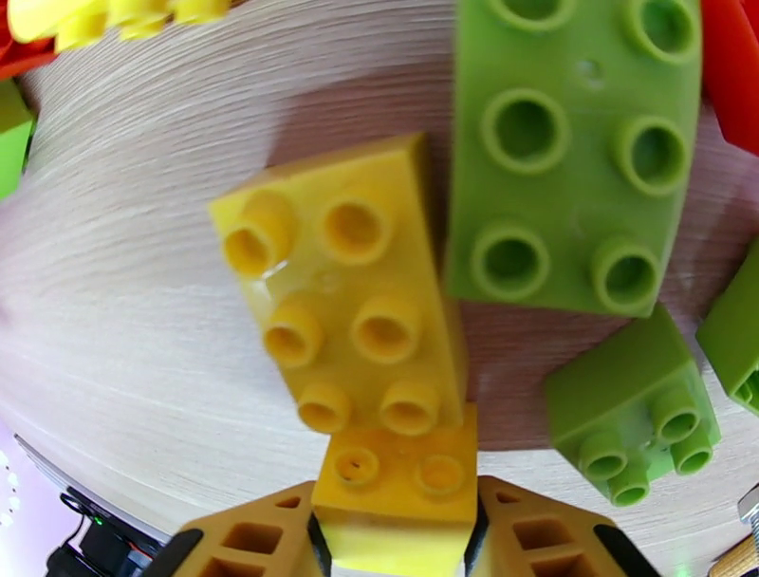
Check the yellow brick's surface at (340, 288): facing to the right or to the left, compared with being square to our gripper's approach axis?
left
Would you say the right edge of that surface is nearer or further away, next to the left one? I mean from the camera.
nearer
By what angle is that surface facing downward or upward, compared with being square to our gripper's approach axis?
3 degrees down
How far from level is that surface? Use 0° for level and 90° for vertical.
3 degrees
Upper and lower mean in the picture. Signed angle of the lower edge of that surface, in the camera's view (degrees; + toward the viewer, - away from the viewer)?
-29
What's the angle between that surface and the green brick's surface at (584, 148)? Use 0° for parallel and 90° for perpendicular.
4 degrees
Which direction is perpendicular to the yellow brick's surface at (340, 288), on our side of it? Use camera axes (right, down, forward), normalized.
x=-0.20, y=0.47, z=-0.86
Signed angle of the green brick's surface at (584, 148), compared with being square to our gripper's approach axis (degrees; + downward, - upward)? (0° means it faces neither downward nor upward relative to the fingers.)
4
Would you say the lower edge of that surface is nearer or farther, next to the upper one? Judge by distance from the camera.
farther
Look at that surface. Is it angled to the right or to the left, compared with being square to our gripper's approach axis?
left
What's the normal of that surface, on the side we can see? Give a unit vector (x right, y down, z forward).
x=-0.27, y=0.49, z=-0.83
